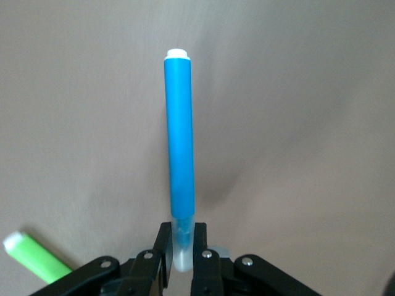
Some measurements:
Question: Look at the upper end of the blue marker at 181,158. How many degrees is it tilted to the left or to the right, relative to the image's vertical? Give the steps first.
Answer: Ends: upper 178,49; lower 184,271
Result: Left by 1 degree.

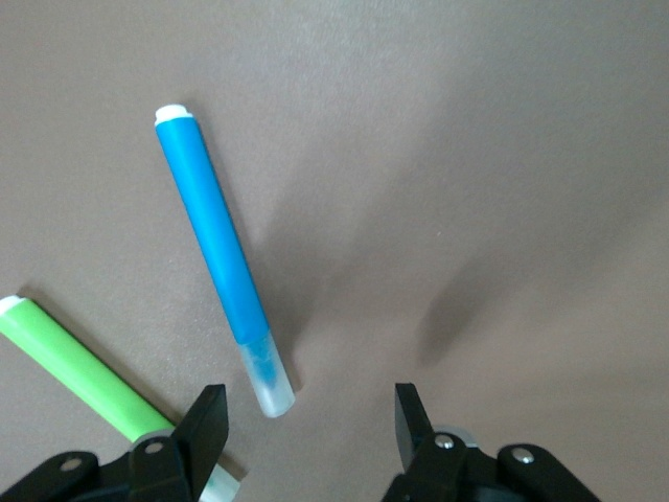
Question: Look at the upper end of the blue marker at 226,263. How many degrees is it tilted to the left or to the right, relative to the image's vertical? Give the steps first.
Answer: Ends: upper 170,104; lower 281,414
Result: Left by 20 degrees.

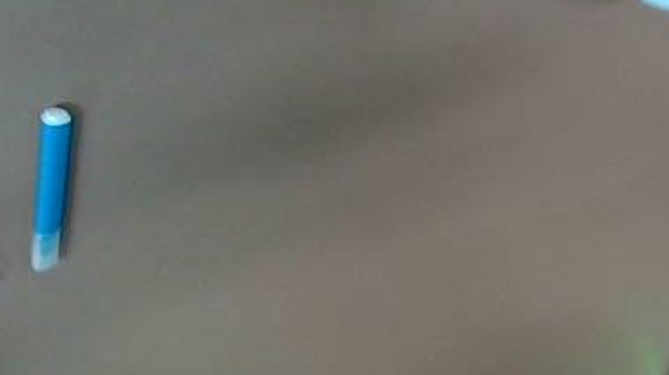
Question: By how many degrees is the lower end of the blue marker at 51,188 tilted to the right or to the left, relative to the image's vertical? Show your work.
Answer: Ends: lower 43,269; upper 59,108
Result: Left by 5 degrees.

